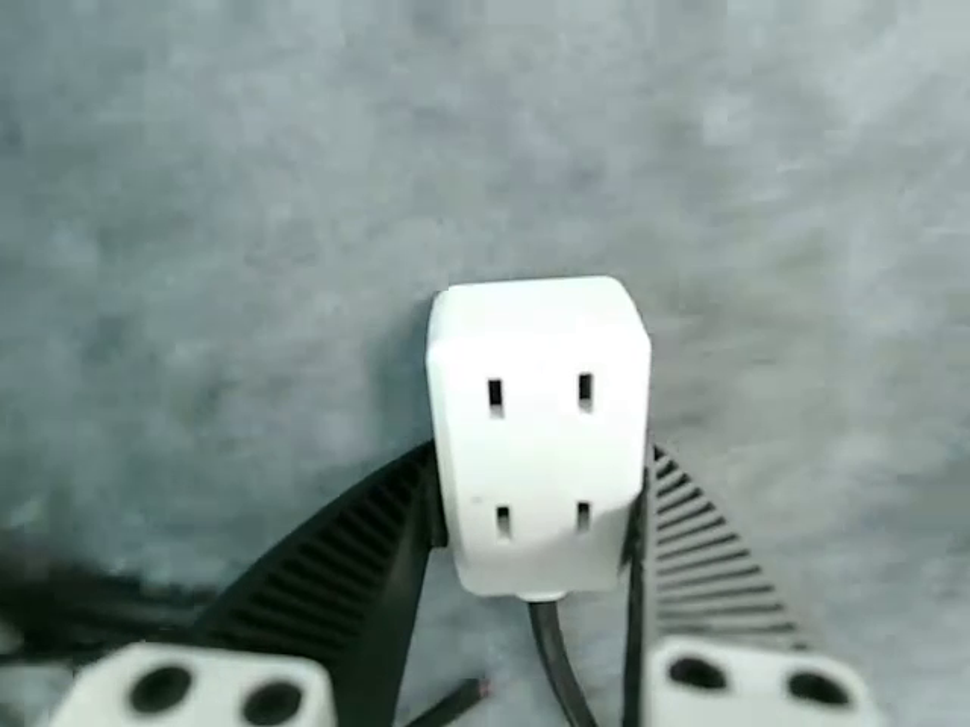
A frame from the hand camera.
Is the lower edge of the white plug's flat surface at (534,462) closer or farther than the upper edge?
Farther.

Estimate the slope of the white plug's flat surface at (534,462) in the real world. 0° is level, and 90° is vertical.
4 degrees.

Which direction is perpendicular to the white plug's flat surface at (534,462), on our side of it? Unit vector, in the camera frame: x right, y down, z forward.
[-0.01, 0.52, -0.86]

